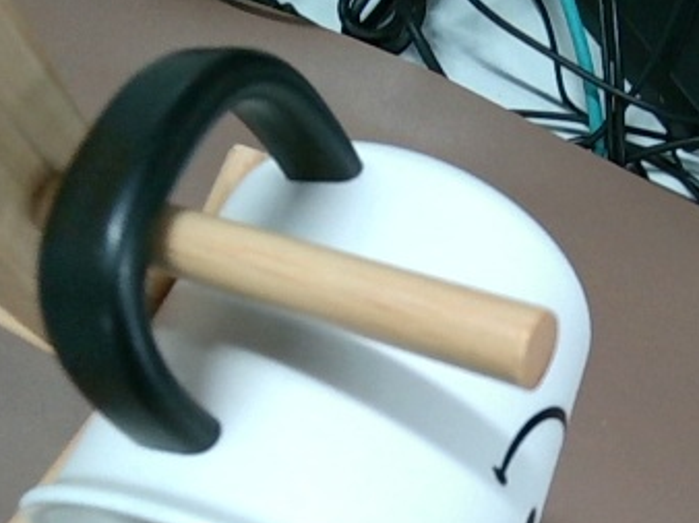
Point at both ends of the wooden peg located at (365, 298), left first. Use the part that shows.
(160, 237) and (553, 354)
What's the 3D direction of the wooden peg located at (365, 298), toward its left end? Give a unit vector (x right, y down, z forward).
x=-0.82, y=-0.21, z=0.54
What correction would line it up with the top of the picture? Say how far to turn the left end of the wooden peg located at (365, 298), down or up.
Turn it 17 deg down.
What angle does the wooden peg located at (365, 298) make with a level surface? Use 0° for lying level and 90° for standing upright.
19 deg.
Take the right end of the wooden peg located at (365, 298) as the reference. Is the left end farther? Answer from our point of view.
Yep.
